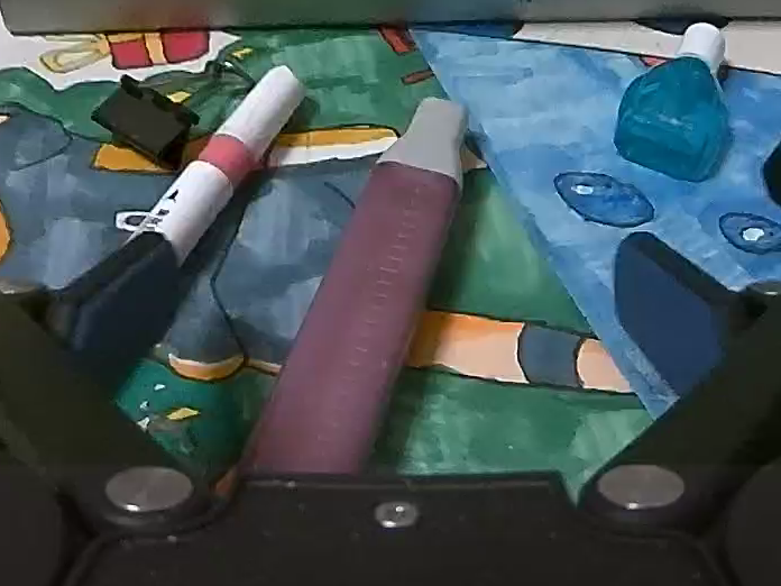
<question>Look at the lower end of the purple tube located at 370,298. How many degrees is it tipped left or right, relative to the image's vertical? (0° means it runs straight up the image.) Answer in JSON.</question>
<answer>{"direction": "left", "degrees": 22}</answer>
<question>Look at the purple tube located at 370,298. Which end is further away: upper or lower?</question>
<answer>the upper end</answer>
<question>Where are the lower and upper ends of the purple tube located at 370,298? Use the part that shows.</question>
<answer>290,492 and 447,100</answer>
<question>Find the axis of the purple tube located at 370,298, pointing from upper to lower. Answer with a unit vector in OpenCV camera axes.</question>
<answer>x=-0.29, y=0.77, z=-0.58</answer>
